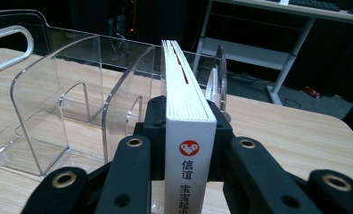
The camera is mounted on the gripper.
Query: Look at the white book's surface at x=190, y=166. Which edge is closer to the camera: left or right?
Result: Left
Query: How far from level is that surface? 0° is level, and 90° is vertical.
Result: 78 deg
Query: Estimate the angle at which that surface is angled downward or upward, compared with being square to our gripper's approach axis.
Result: 6 deg down
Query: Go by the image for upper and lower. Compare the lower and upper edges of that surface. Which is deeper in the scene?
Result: Lower
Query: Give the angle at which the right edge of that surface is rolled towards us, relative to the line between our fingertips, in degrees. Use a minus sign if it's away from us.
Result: -2
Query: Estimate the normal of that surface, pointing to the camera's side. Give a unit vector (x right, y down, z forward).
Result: x=0.10, y=0.41, z=-0.91
